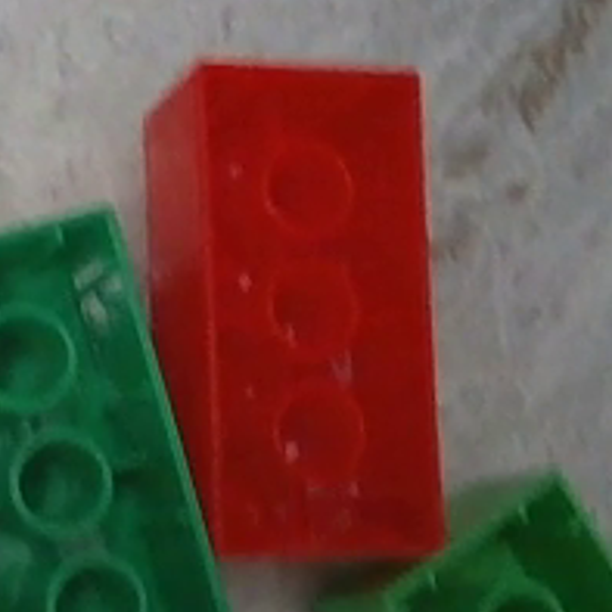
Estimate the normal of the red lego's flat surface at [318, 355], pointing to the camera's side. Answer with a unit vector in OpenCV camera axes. [0.44, -0.21, -0.87]
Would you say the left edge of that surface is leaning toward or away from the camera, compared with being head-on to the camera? Toward
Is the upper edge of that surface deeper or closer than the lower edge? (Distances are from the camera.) Deeper
